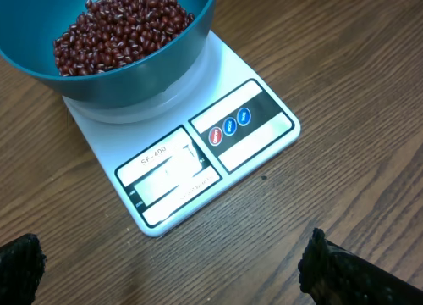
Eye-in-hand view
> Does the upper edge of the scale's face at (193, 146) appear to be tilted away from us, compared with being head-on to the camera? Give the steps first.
Normal (right, down, forward): x=0.02, y=-0.30, z=-0.95
Result: Yes
